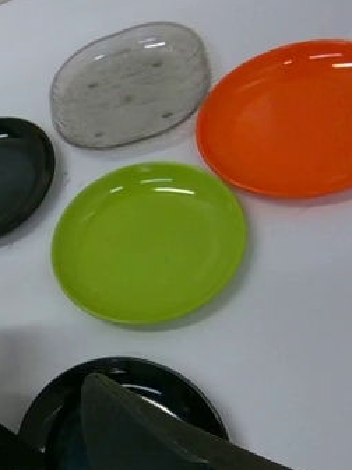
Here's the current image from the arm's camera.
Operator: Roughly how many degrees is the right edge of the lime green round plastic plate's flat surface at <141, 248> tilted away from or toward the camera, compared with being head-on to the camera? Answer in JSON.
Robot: {"direction": "toward", "degrees": 9}
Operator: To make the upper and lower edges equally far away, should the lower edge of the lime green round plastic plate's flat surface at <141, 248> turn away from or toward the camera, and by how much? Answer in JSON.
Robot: {"turn": "away", "degrees": 29}
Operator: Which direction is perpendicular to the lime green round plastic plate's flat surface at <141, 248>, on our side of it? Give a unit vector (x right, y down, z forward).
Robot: x=-0.10, y=-0.50, z=-0.86
